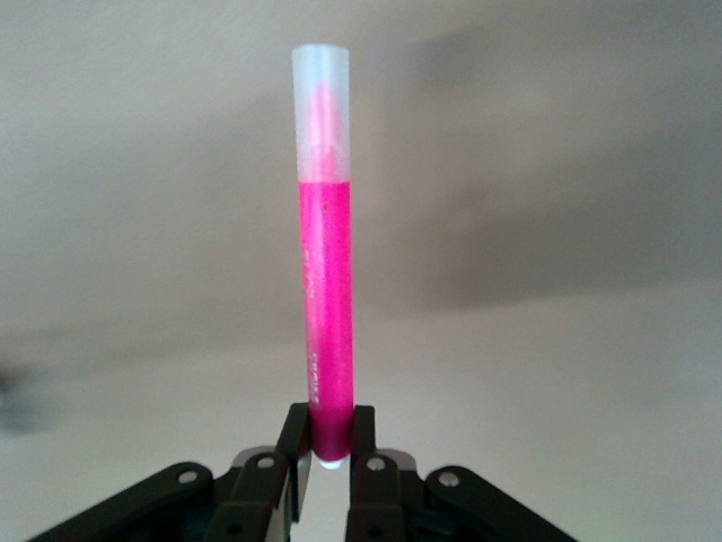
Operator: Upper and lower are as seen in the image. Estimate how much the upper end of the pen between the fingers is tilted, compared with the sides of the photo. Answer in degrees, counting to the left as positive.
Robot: 2
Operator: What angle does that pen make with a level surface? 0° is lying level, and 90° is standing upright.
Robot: 15°
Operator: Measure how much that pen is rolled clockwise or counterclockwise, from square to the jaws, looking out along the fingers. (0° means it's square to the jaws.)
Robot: 0°
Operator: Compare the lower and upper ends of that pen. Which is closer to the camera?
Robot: upper
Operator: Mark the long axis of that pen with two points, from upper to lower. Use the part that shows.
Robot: 318,44 and 333,468
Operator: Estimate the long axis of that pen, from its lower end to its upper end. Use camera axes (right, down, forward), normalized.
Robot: x=-0.01, y=-0.96, z=-0.28
